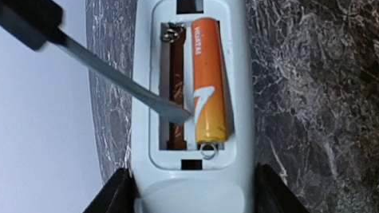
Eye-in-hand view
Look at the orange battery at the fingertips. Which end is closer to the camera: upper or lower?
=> lower
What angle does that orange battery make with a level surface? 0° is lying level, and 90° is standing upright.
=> 10 degrees
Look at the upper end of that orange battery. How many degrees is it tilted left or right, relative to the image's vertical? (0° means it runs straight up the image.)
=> 4 degrees left
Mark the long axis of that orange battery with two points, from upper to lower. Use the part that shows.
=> column 203, row 18 and column 212, row 142
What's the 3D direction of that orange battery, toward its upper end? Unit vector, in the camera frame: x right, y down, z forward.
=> x=-0.05, y=-0.98, z=0.17
